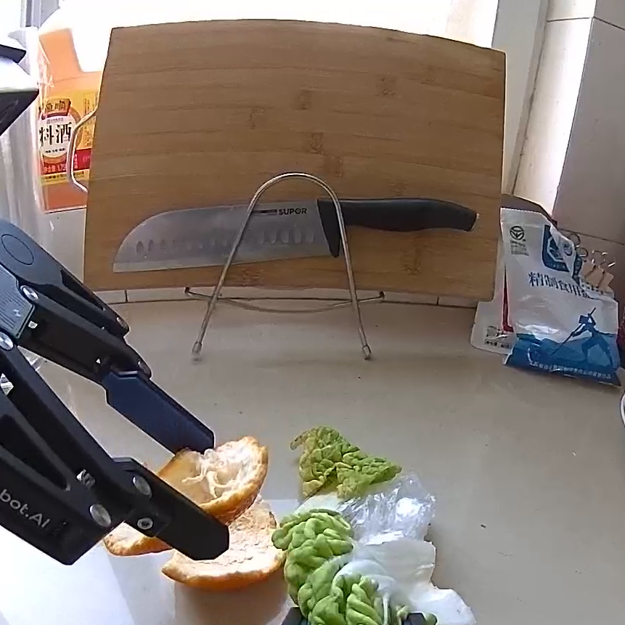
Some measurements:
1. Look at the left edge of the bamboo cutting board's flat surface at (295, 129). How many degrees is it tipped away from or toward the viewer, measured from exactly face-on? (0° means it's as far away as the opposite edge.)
3° toward
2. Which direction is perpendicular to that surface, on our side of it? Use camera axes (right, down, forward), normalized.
x=0.08, y=0.04, z=-1.00
